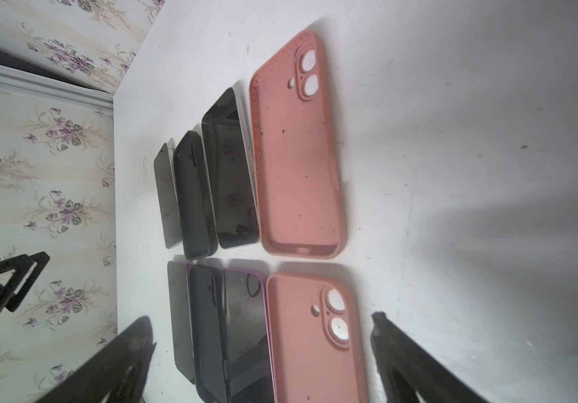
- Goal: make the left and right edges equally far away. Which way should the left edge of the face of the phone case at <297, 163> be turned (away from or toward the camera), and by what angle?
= turn it 38° toward the camera
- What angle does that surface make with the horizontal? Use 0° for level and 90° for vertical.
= 0°
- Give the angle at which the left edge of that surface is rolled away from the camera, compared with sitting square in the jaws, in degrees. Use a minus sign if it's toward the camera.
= 47
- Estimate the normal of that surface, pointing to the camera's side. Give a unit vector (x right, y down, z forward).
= [-0.64, 0.01, -0.77]
